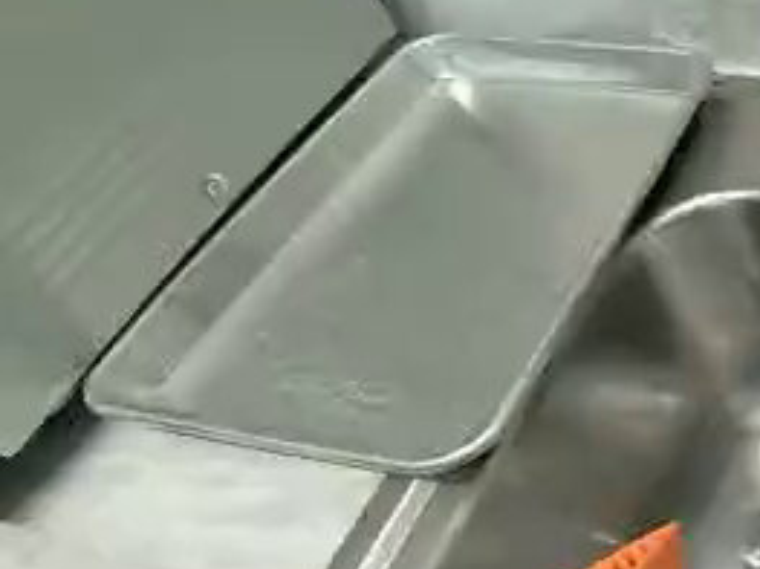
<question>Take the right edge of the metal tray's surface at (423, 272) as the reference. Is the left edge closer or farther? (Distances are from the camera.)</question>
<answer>farther</answer>
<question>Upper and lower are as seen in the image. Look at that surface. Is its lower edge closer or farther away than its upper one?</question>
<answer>closer</answer>
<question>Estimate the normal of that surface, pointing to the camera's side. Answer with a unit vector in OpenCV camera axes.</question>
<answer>[-0.52, -0.63, -0.57]</answer>
